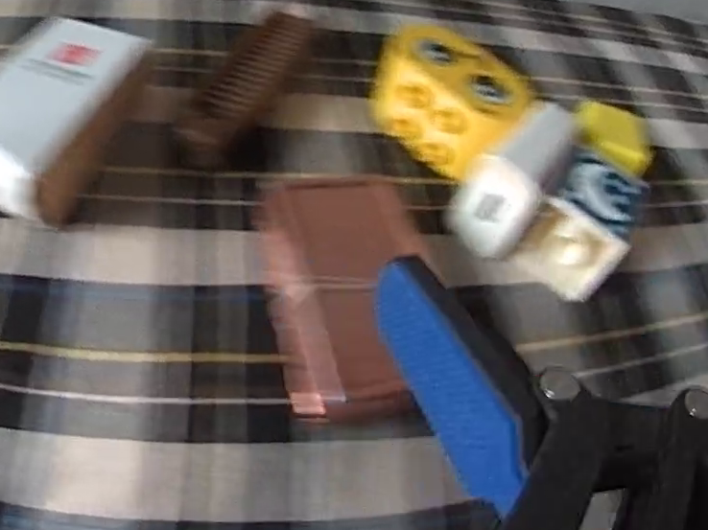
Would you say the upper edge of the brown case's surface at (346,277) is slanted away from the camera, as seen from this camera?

yes

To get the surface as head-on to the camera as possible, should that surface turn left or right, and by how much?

turn it left by 24 deg

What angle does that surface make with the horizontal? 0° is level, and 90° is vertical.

5 deg

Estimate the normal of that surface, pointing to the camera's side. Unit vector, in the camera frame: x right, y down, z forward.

[0.35, -0.55, -0.76]

